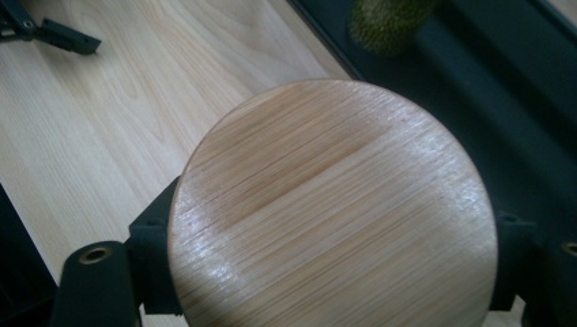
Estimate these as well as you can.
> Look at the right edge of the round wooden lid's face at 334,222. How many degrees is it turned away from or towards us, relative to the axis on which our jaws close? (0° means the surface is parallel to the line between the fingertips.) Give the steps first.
Normal (right, down, forward): x=0.03, y=-0.12, z=-0.99
Line between the fingertips: x=1.00, y=0.01, z=0.01
Result: away from us by 1 deg
